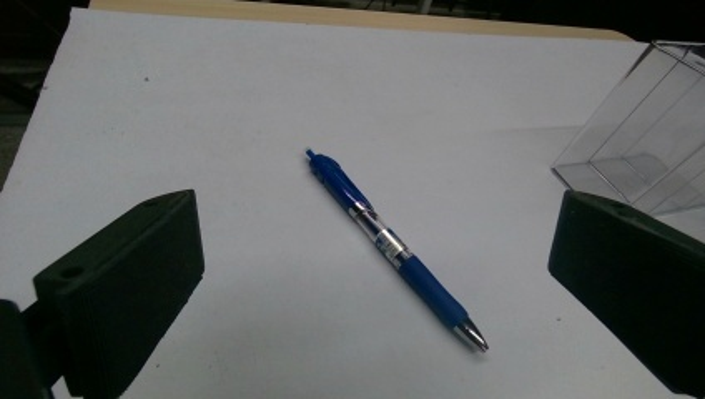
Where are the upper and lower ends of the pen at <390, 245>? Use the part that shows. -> <307, 150> and <483, 352>
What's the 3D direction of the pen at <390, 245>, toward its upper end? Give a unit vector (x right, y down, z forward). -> [-0.58, -0.66, 0.47]
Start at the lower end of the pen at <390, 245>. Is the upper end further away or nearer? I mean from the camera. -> further away
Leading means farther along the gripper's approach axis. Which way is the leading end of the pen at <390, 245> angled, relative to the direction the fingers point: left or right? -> left
